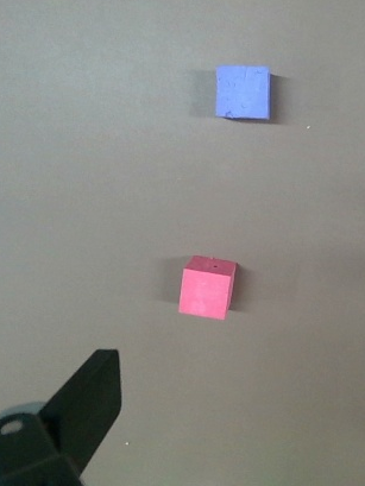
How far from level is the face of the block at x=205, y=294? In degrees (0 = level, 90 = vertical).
1 degree.
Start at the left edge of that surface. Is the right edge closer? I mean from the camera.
Yes.
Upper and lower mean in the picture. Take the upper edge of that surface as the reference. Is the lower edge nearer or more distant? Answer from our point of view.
More distant.
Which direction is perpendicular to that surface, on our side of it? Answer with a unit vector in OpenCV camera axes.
x=-0.24, y=0.25, z=-0.94
